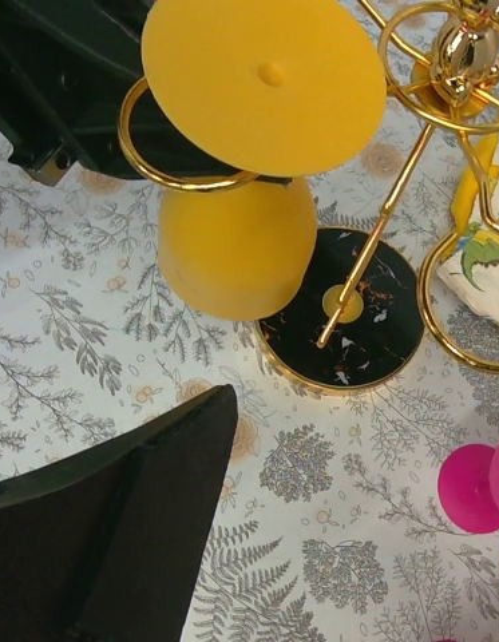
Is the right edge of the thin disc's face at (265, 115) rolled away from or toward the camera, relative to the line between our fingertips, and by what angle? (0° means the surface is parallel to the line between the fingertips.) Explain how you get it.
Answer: Normal (right, down, forward): (0.07, -0.28, -0.96)
Line between the fingertips: (0.96, 0.00, -0.26)
Result: 18° away.
